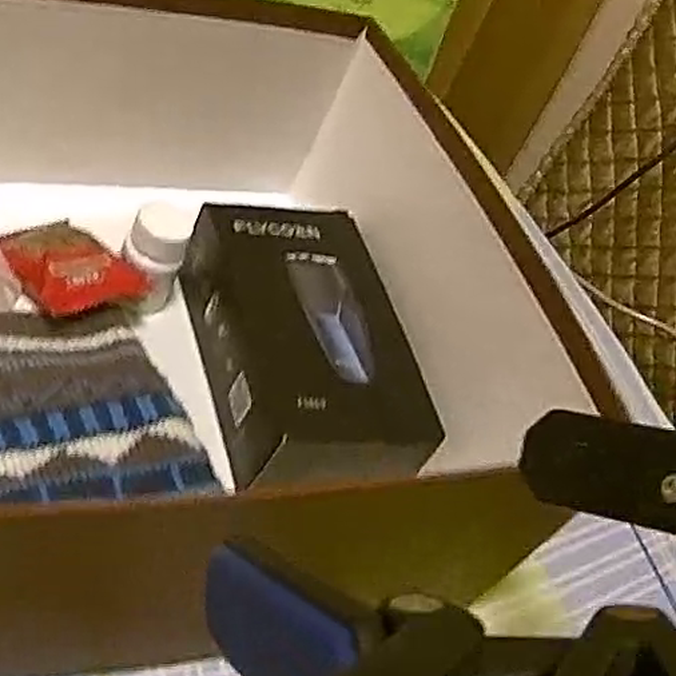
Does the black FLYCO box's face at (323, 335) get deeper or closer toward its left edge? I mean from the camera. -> closer
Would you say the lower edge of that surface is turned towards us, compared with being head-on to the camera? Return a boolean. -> true
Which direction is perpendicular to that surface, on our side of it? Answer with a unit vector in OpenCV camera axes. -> (0.43, -0.62, -0.66)
